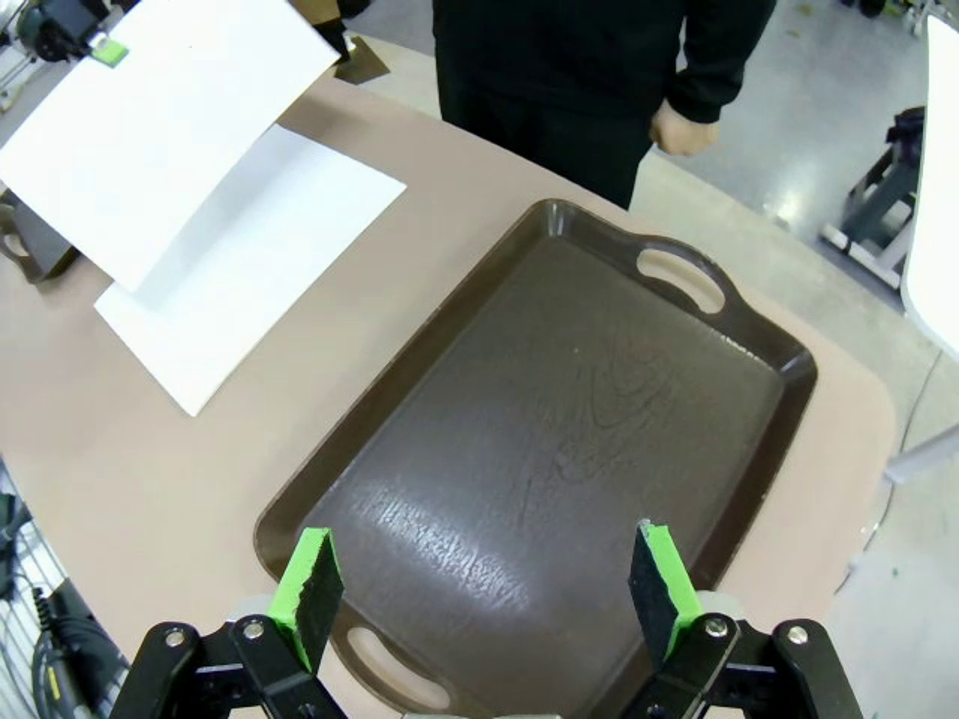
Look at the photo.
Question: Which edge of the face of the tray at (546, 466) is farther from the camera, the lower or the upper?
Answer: The upper edge.

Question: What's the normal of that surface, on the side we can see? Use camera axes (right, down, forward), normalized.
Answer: (-0.04, -0.42, -0.91)

